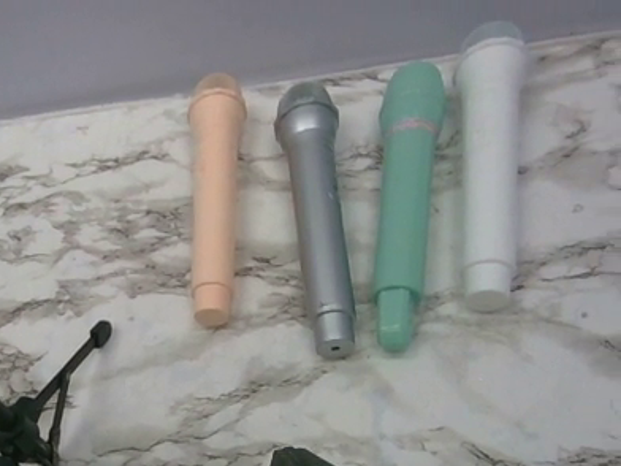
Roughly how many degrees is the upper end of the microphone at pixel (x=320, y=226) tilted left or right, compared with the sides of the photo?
left by 8 degrees
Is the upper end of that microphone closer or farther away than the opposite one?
farther away
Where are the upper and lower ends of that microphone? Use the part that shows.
(x=300, y=84) and (x=337, y=358)
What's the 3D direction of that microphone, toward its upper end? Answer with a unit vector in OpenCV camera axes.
x=-0.12, y=-0.78, z=0.61
